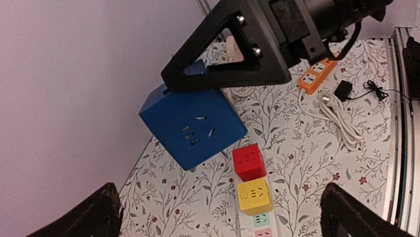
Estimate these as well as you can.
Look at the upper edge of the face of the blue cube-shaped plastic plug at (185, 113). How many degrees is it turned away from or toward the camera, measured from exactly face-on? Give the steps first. Normal (right, down, forward): x=-0.01, y=0.41, z=-0.91
Result: 23 deg toward the camera.
